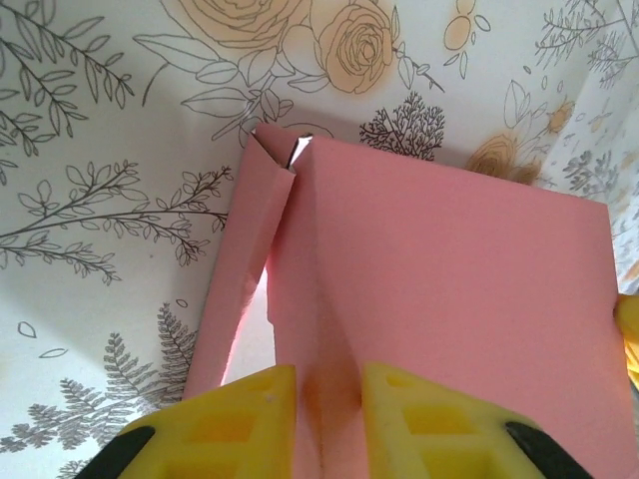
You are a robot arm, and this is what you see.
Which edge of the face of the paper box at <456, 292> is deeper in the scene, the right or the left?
the right edge
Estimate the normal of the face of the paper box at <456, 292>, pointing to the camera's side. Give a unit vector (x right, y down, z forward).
[0.55, -0.12, -0.83]
